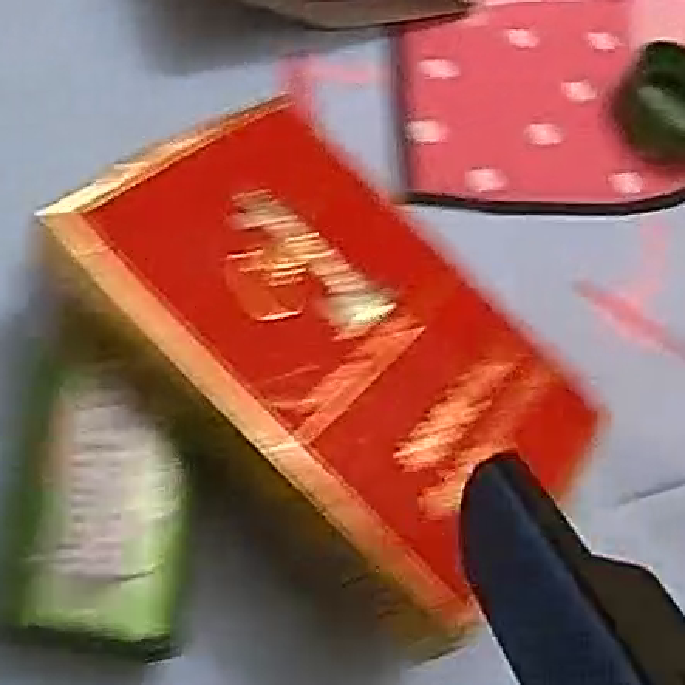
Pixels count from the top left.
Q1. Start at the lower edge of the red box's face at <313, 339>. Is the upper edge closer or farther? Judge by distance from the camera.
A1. farther

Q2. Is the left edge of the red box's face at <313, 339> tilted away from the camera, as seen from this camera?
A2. no

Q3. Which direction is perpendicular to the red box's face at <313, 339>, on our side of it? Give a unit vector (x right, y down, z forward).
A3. x=0.38, y=-0.47, z=-0.80

